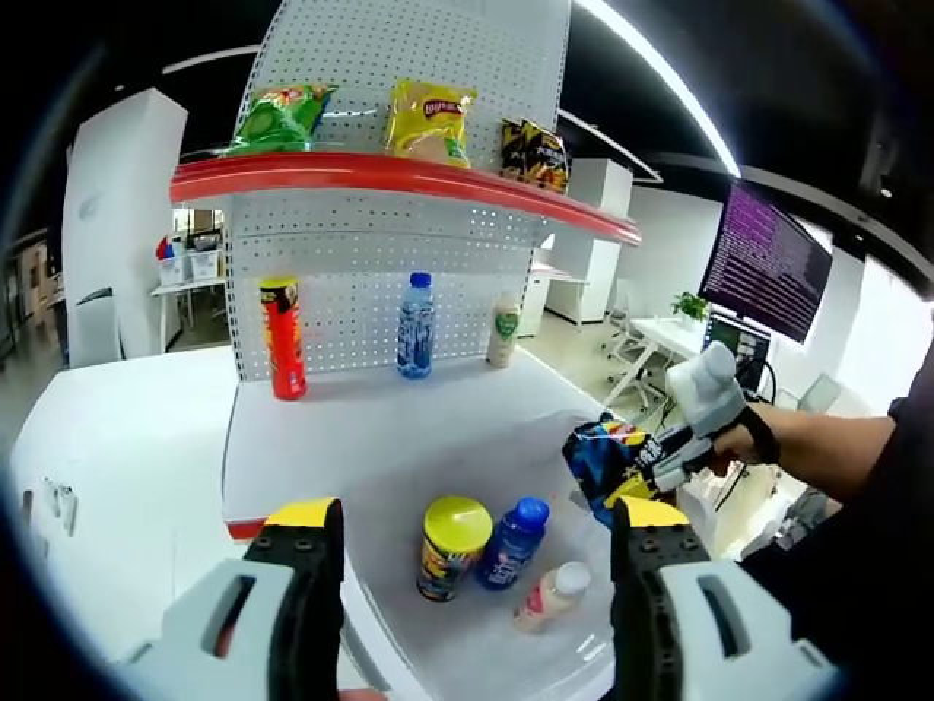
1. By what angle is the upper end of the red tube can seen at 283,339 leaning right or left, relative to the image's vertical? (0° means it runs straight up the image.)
left by 7 deg
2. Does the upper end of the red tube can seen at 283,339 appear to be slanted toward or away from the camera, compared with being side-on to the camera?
toward the camera
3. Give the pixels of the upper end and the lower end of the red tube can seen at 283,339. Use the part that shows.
278,277 and 293,400
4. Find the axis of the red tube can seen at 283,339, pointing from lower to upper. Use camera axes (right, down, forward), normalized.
[0.11, -0.91, -0.40]
